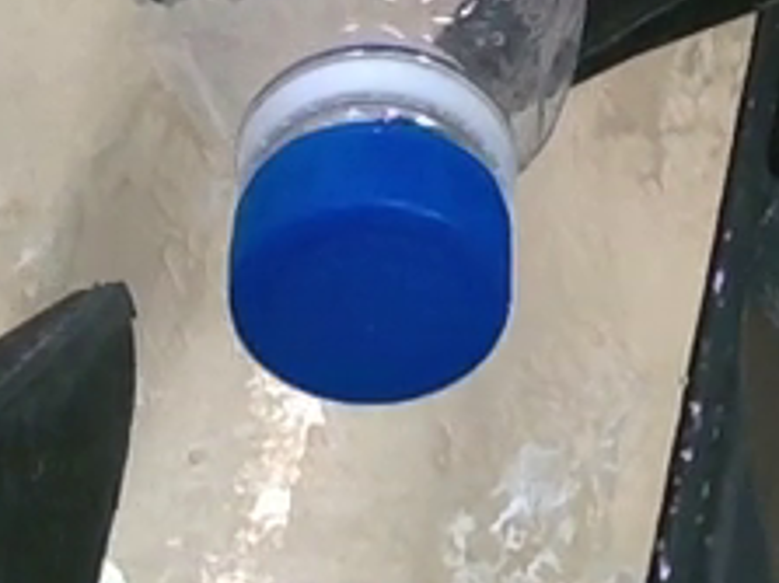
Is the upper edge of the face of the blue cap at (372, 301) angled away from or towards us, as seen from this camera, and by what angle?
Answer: 39 deg towards
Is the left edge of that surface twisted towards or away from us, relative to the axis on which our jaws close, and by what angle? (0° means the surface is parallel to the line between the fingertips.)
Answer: 6 deg towards
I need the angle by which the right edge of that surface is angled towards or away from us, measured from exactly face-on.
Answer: 3 deg away
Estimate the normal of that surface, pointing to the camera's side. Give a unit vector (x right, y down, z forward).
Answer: [0.05, 0.62, -0.78]
